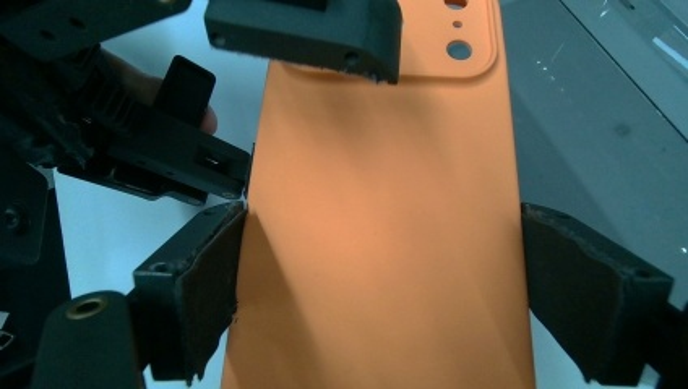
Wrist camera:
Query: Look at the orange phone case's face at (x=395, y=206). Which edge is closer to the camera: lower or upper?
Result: Lower
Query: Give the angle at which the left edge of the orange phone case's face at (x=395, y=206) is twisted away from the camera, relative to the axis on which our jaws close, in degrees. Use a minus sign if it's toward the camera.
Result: 3
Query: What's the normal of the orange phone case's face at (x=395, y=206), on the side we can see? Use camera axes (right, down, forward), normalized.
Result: (-0.04, -0.25, -0.97)
